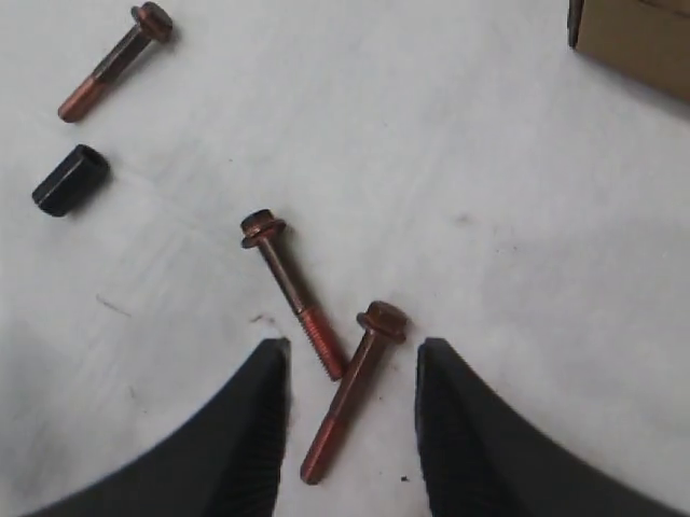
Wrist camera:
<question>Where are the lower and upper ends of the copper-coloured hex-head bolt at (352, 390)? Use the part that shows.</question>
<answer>(307, 483) and (393, 306)</answer>
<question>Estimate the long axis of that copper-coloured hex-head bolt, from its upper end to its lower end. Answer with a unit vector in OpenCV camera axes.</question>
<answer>x=-0.41, y=0.89, z=0.18</answer>
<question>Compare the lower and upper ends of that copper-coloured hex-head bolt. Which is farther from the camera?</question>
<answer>The lower end</answer>
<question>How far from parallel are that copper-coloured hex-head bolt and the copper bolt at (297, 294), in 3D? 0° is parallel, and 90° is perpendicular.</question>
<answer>58 deg</answer>
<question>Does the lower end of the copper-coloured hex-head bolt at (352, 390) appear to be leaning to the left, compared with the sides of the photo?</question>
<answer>Yes</answer>
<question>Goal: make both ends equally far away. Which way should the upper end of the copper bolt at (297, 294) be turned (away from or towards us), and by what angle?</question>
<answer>Turn it towards us by 6 deg</answer>
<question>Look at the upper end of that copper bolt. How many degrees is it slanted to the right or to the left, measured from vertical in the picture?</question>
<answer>To the left by 30 deg</answer>
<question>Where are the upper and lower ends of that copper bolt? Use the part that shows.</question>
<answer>(251, 214) and (344, 375)</answer>
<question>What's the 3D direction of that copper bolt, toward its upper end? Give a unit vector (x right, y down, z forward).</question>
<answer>x=-0.51, y=-0.85, z=0.12</answer>
